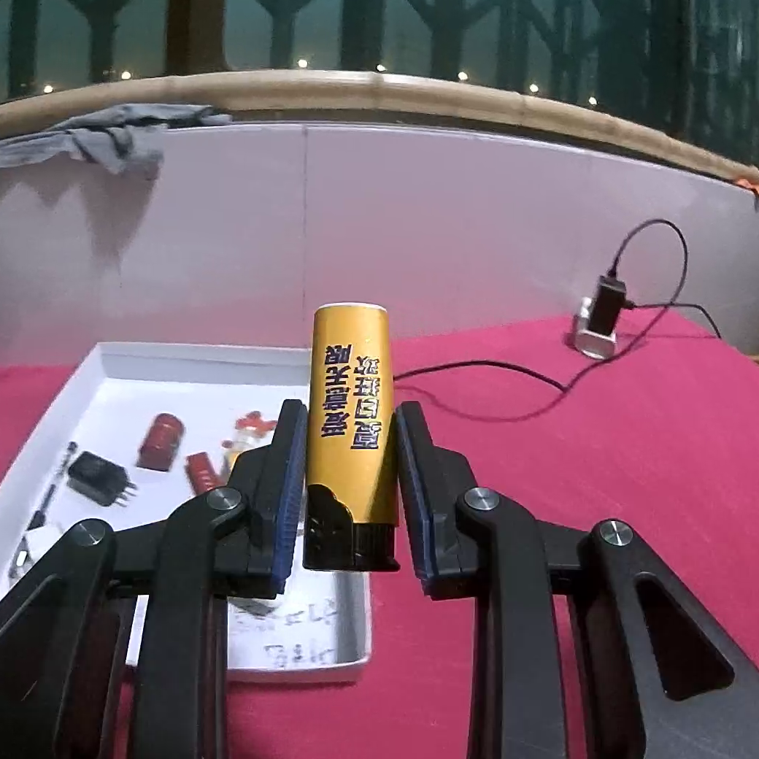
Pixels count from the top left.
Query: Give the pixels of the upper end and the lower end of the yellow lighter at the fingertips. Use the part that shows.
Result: column 346, row 303 and column 356, row 571
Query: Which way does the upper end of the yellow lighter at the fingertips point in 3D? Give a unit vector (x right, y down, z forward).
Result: x=-0.07, y=-0.91, z=0.42
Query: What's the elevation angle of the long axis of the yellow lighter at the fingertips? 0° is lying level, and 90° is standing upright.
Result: 29°
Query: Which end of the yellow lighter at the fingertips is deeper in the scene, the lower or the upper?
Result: Upper
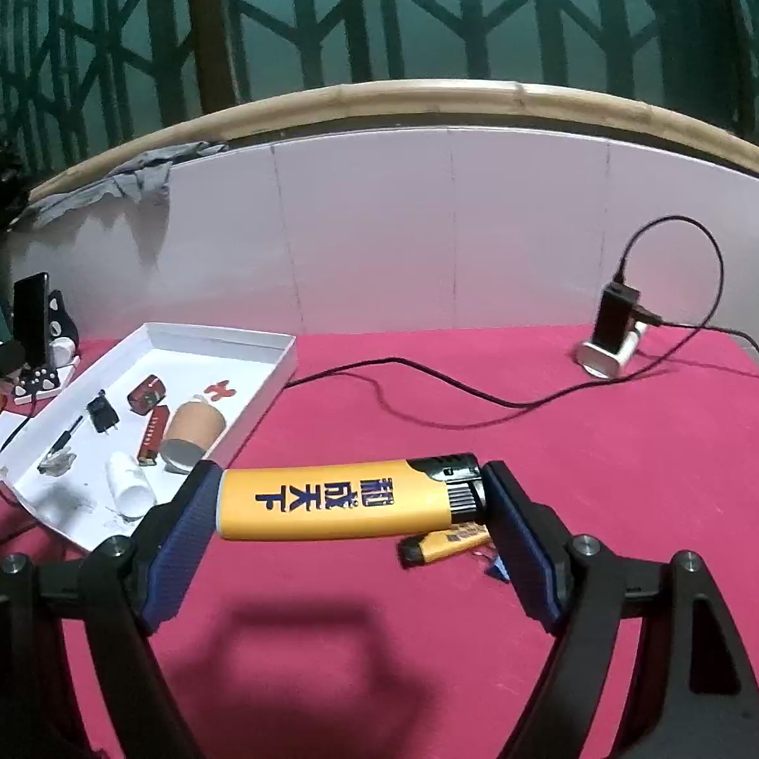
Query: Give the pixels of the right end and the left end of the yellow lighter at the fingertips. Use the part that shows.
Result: column 483, row 488 and column 216, row 507
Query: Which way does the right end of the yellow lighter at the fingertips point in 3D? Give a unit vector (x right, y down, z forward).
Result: x=0.99, y=-0.07, z=0.10
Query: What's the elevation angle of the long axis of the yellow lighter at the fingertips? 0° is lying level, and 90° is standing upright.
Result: 4°
